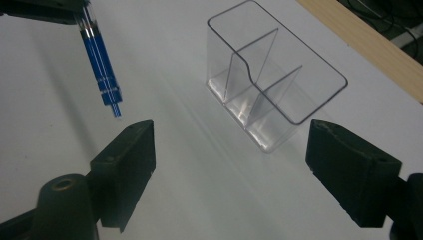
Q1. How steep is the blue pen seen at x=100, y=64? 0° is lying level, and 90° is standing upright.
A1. 31°

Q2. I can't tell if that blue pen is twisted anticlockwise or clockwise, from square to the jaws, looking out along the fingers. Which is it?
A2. anticlockwise

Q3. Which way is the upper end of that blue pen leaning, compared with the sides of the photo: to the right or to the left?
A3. left

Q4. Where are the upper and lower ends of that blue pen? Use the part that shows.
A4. x=80, y=3 and x=118, y=116

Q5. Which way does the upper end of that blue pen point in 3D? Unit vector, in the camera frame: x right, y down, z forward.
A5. (-0.27, -0.95, -0.13)

